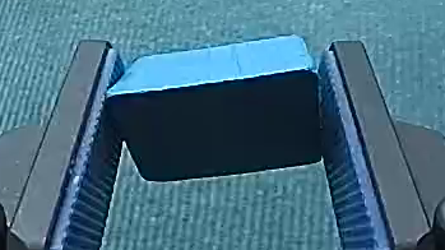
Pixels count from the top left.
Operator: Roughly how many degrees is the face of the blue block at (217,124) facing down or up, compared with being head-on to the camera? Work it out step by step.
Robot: Normal (right, down, forward): [-0.01, 0.76, -0.65]
Result: Down by 50°.
